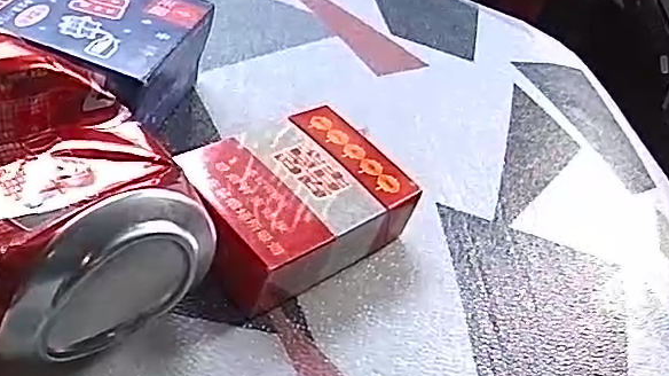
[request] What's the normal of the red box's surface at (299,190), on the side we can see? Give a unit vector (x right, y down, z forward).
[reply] x=0.35, y=-0.73, z=-0.59
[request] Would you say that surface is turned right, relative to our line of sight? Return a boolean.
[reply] True
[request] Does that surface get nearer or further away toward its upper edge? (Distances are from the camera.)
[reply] Further away
